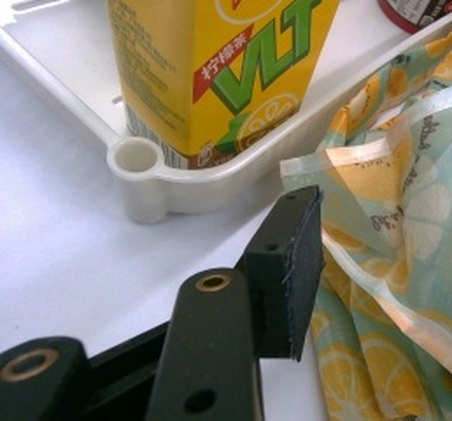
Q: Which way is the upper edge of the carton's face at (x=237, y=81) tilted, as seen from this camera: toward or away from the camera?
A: Toward.
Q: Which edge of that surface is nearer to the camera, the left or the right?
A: Left.
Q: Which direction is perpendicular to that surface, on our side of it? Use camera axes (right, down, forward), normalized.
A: (0.64, 0.70, -0.33)
